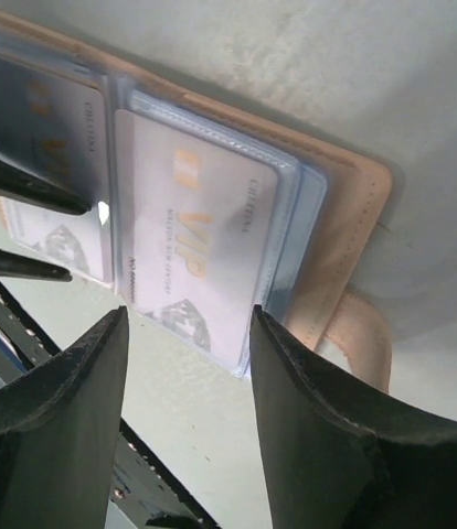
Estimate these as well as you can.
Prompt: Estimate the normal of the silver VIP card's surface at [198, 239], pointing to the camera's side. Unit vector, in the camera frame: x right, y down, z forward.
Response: x=-0.51, y=0.54, z=-0.67

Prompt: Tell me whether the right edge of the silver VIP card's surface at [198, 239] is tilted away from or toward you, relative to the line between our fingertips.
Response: Toward

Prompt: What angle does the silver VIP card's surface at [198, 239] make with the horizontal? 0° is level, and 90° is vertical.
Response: 1°

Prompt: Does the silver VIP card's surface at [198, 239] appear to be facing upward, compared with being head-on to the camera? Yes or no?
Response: No

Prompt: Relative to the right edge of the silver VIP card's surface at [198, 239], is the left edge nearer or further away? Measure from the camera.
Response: Further away

